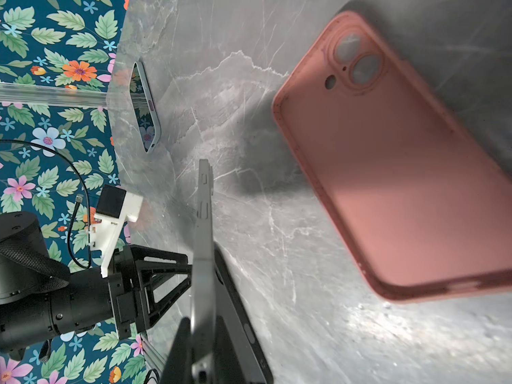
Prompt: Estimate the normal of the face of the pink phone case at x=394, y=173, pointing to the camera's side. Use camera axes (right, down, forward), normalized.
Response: [-0.71, 0.12, -0.70]

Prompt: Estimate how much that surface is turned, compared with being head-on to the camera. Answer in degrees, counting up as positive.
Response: -4

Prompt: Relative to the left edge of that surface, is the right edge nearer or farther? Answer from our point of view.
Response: Nearer

